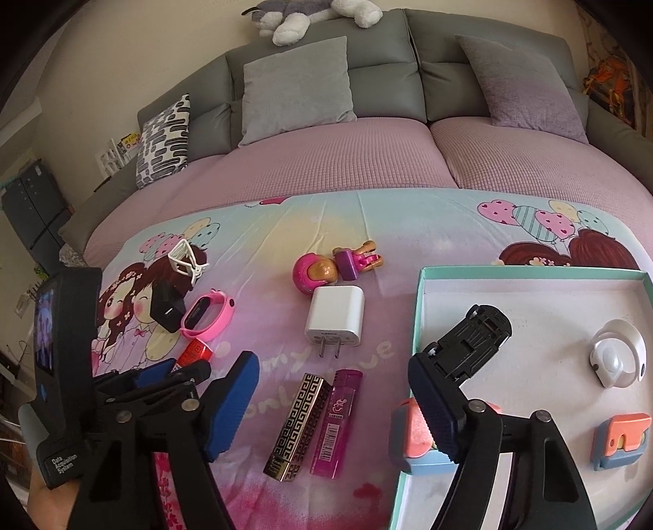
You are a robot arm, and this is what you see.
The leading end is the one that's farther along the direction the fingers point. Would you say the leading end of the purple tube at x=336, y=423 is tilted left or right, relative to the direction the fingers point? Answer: Right
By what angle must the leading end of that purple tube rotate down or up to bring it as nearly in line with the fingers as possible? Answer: Turn it down by 38 degrees
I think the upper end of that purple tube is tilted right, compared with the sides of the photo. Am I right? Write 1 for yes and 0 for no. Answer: 1
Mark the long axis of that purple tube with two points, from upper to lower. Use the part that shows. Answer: x=348, y=368 and x=323, y=476
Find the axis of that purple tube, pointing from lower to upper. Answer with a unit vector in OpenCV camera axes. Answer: x=0.23, y=-0.72, z=0.66
